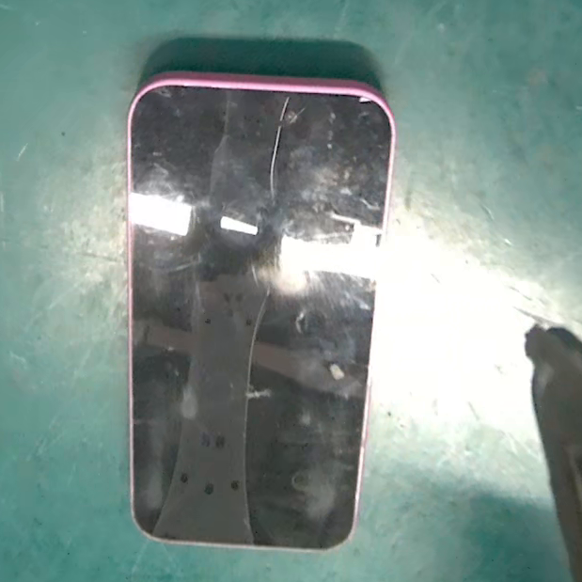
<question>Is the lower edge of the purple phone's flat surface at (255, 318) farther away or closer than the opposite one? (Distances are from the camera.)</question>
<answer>farther away</answer>
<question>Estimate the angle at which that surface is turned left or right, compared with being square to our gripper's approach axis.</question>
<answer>left by 3 degrees</answer>
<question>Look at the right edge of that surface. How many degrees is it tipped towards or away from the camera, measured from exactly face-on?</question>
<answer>towards by 4 degrees</answer>
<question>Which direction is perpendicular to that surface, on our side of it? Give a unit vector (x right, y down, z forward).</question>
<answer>x=0.00, y=0.61, z=-0.80</answer>
